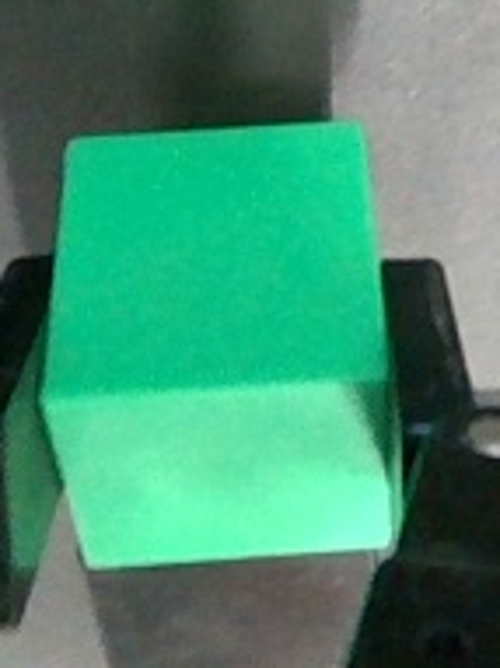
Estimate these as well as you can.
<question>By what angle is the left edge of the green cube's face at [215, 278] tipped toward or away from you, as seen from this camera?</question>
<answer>away by 3 degrees</answer>
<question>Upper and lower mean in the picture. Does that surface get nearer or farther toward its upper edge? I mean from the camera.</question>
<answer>farther</answer>
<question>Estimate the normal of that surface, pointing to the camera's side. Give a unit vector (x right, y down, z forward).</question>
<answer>[-0.02, -0.55, -0.84]</answer>
